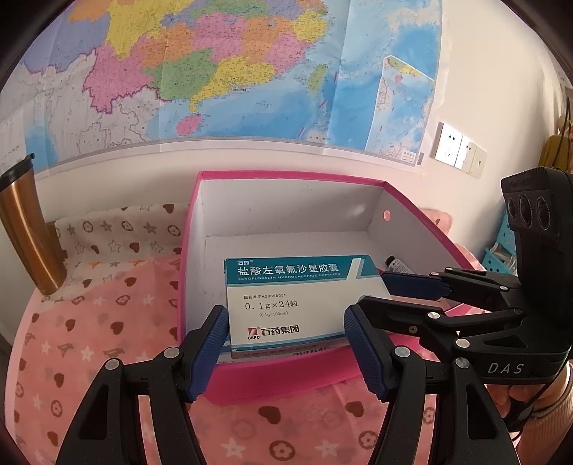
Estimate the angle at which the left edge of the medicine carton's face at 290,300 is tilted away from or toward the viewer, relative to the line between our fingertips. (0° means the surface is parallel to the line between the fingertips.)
Toward the viewer by 13°
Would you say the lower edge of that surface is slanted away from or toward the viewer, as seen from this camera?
Toward the viewer
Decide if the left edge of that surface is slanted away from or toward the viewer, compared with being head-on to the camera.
Toward the viewer
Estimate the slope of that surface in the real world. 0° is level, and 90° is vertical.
11°
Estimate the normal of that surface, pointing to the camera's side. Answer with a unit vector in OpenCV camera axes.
(0.23, -0.71, -0.67)
